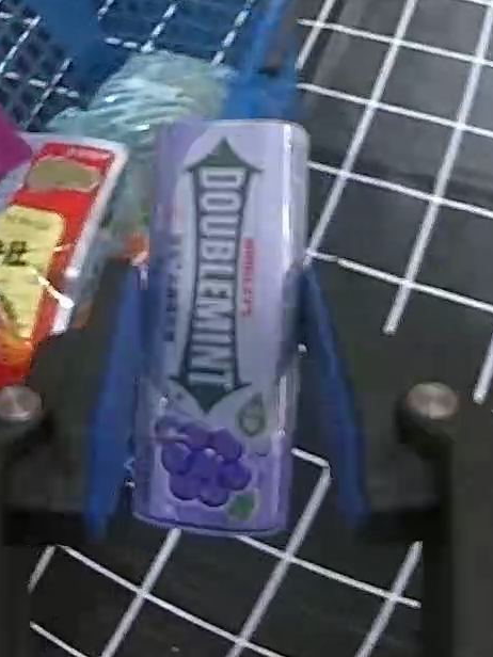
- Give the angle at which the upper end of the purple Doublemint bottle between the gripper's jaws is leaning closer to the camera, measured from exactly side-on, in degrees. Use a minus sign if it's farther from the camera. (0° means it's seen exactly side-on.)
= 5
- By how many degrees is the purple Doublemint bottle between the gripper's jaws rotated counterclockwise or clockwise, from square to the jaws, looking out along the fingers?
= 3 degrees clockwise
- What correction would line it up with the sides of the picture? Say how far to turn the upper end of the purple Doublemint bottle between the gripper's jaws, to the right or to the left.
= turn it 3 degrees to the left
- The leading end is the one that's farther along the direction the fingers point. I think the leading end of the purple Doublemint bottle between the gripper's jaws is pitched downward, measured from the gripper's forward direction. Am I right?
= no
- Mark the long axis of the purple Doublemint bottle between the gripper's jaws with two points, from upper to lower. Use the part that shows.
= column 232, row 118 and column 209, row 535
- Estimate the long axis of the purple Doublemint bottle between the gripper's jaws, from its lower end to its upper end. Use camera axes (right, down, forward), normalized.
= [0.05, -1.00, -0.07]
